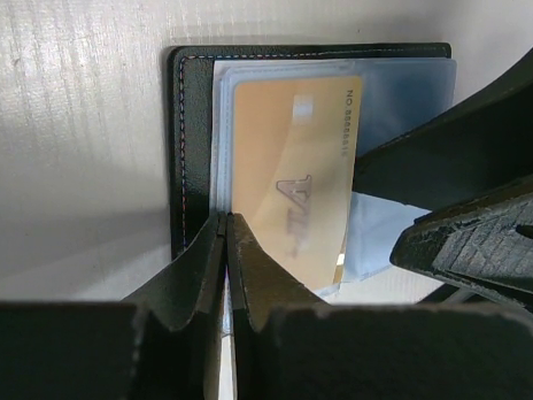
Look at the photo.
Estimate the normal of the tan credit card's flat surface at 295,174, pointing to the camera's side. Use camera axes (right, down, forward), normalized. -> (0.61, 0.30, -0.74)
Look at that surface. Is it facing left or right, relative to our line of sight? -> right
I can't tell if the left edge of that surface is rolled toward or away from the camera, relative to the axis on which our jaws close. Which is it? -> toward the camera
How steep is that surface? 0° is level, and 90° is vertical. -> 5 degrees
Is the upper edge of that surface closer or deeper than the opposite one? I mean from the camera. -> closer
